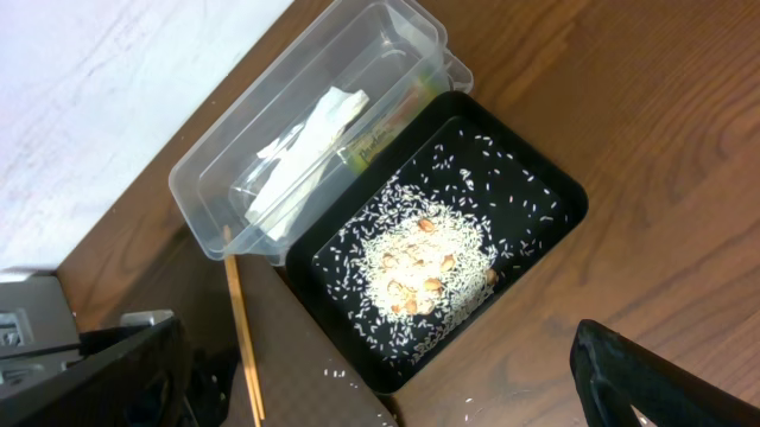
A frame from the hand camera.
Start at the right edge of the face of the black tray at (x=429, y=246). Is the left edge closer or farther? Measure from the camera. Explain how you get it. Normal (right, down, forward): (-0.35, -0.19, -0.92)
Result: Farther.
